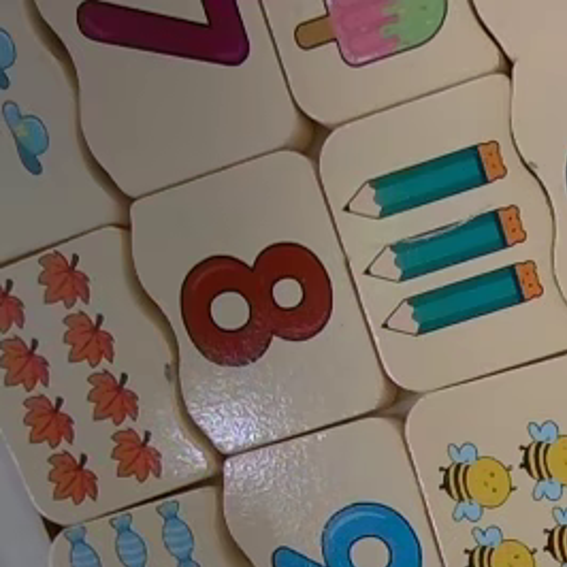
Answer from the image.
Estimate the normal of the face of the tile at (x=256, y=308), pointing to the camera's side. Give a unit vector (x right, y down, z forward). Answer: x=-0.47, y=-0.06, z=-0.88
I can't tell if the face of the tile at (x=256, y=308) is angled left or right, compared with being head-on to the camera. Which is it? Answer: left
